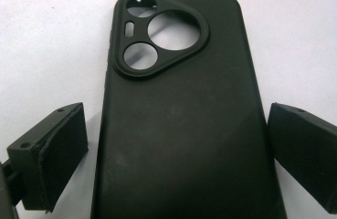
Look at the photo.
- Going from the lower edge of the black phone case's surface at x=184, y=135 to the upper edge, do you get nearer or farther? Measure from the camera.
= farther
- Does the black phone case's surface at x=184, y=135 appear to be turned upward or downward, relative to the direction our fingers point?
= up
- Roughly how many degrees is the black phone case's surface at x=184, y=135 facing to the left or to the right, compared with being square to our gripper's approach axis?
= 1 deg left
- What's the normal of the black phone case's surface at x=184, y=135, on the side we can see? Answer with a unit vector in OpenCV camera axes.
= [0.05, -0.38, -0.93]
